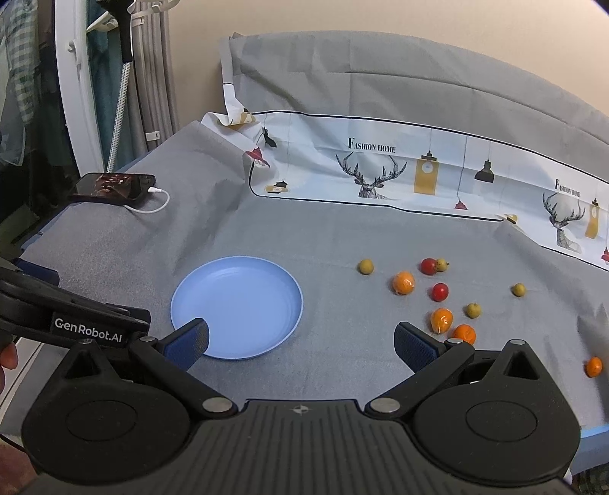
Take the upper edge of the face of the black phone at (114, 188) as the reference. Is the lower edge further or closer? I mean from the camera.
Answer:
closer
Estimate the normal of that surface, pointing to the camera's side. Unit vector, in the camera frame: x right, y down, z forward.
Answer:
x=0.17, y=-0.73, z=-0.67
